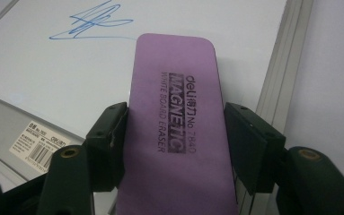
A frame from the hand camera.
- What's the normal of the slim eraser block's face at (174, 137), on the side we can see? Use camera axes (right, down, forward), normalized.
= [0.09, -0.46, -0.88]
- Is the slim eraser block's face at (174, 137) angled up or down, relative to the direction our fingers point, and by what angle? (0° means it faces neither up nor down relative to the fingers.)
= 45° up
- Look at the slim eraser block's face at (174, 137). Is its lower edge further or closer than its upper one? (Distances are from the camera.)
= closer
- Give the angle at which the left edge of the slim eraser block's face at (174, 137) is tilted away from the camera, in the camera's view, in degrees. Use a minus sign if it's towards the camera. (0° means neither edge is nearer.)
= -6
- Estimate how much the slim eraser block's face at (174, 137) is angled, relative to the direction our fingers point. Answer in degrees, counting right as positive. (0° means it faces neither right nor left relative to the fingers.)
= 0
